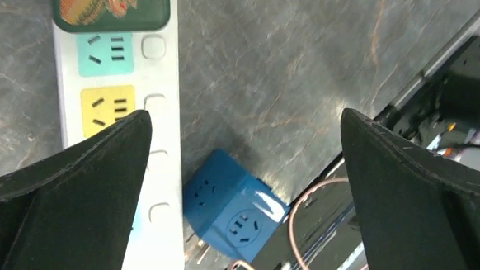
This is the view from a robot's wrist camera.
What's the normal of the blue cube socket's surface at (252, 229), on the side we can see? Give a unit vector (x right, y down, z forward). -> [0.46, 0.28, -0.85]
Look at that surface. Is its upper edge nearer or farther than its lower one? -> Nearer.
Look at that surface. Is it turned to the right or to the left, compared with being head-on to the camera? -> Right.
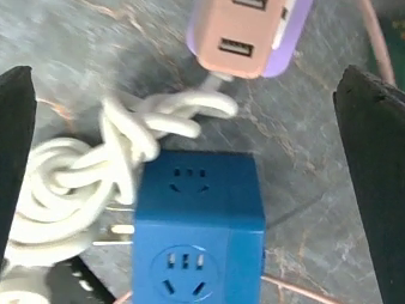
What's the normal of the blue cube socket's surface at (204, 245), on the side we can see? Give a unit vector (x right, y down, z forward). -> [0.01, 0.46, -0.89]
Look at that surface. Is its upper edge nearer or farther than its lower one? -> Nearer.
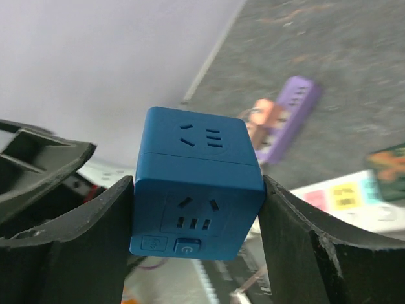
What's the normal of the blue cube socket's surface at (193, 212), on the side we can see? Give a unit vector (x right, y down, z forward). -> [0.07, 0.57, -0.82]
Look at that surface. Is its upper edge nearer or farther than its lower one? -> Nearer.
